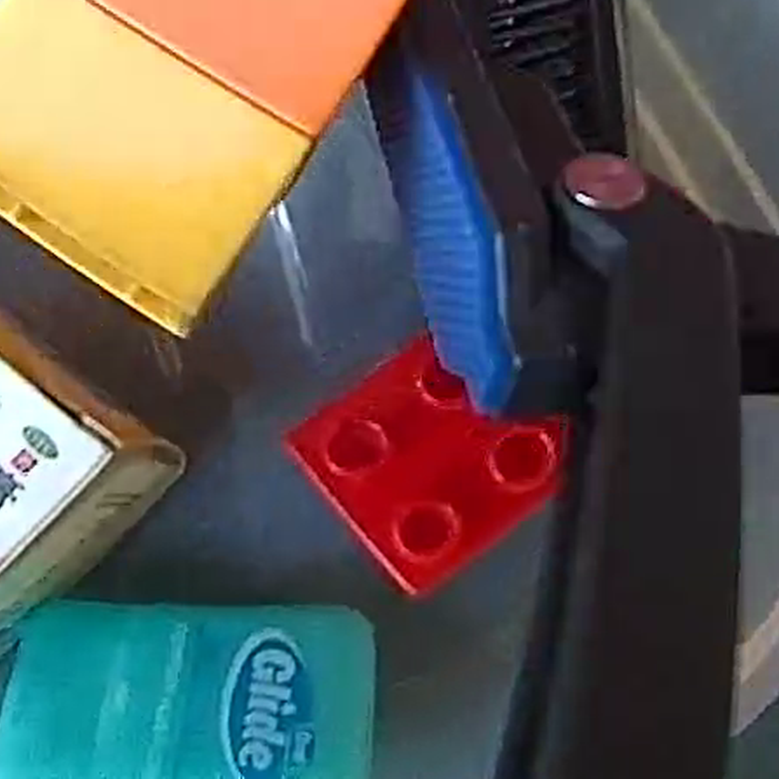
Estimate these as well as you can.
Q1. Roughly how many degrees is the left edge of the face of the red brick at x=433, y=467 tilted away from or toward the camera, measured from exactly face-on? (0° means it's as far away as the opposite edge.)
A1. 0 degrees

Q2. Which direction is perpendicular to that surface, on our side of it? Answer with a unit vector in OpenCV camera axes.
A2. (-0.03, 0.01, -1.00)

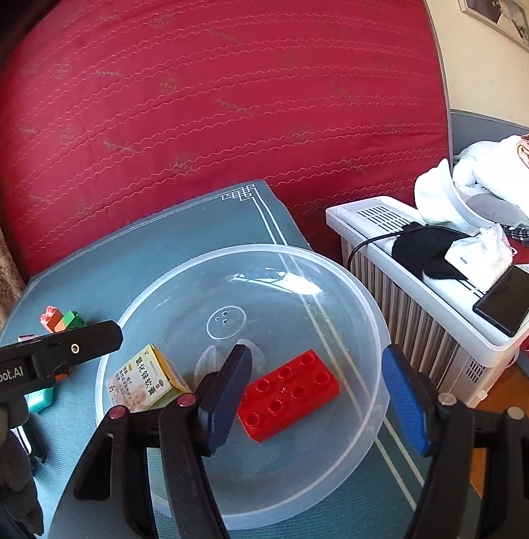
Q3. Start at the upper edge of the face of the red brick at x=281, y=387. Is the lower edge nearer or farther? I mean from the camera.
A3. nearer

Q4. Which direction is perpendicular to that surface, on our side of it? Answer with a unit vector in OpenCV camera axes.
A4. (-0.19, -0.72, -0.67)

